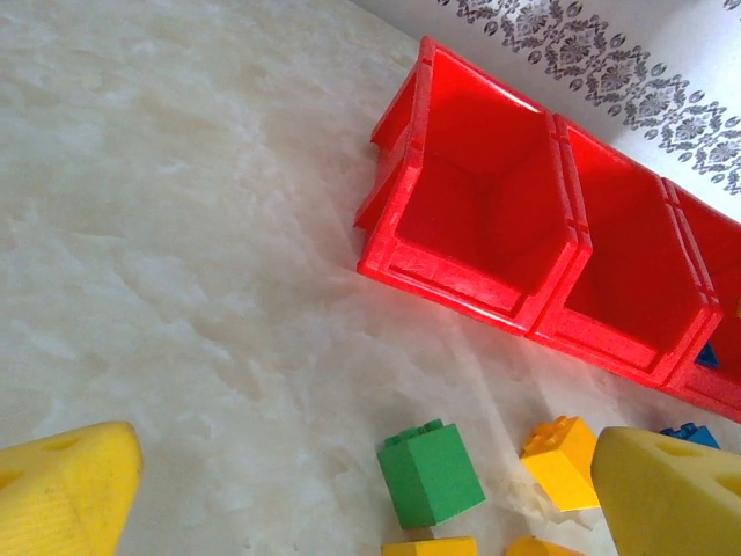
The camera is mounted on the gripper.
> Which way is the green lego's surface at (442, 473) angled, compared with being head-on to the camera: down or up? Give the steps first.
Normal (right, down, forward): [0.42, -0.51, -0.75]
Result: up
